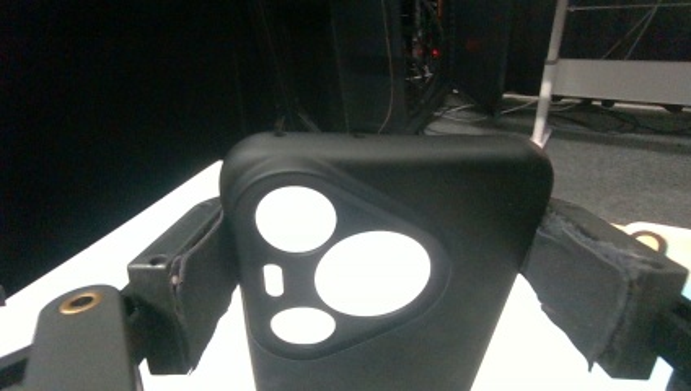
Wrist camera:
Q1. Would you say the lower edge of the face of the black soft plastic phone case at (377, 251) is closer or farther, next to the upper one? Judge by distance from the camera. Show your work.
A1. Normal (right, down, forward): x=0.06, y=0.41, z=-0.91
Result: Farther.

